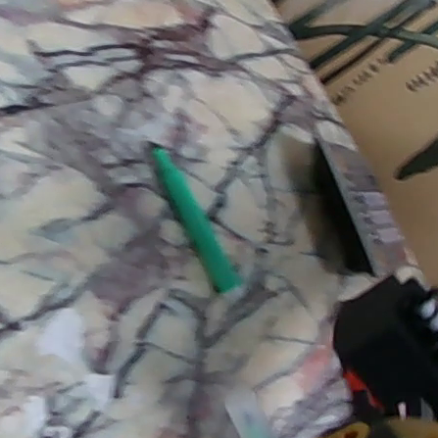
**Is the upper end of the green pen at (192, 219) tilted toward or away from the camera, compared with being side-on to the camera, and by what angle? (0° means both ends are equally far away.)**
away by 4 deg

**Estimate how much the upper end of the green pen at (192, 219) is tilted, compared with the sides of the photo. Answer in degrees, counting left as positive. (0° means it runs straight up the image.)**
28

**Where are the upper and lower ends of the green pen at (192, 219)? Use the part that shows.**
(153, 147) and (230, 291)

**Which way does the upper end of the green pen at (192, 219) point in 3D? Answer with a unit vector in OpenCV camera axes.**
x=-0.48, y=-0.88, z=0.04

